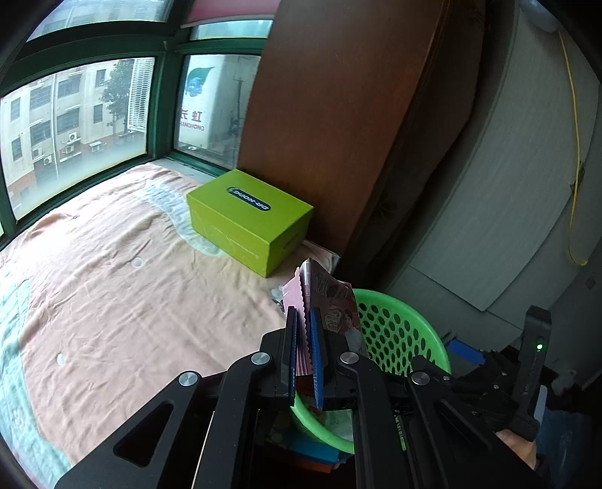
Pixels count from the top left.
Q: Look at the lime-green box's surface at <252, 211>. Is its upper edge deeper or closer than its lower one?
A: Deeper.
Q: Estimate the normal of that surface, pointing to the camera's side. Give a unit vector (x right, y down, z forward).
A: x=0.18, y=-0.70, z=-0.69
